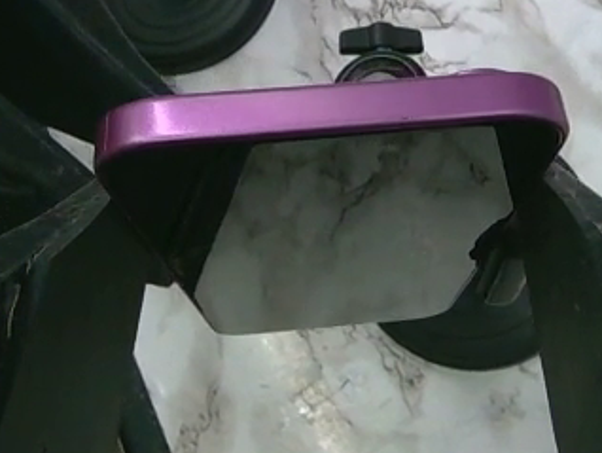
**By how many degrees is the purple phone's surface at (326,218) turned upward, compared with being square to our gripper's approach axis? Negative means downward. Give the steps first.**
Normal (right, down, forward): x=0.06, y=0.92, z=-0.39
Fingers: x=0.04, y=-0.88, z=0.48
Result: -6

